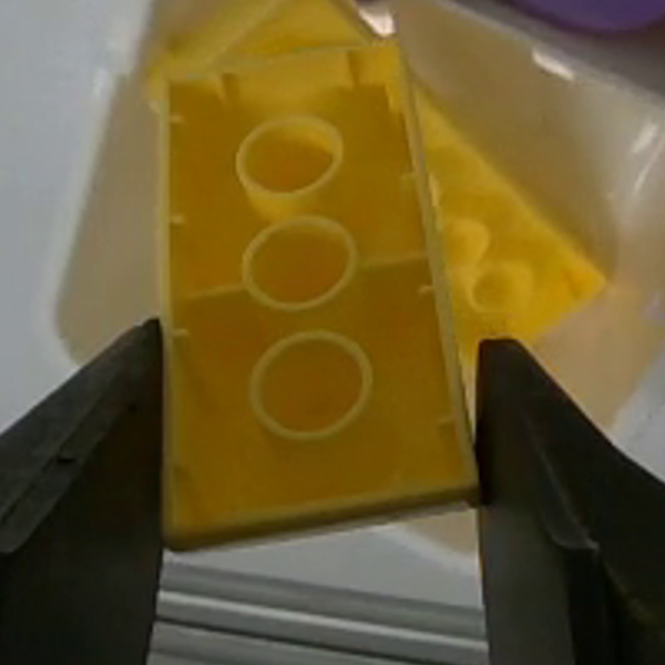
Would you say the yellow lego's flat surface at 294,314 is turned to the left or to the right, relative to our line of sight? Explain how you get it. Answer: Normal (right, down, forward): (-0.17, -0.52, -0.84)
Result: To the left
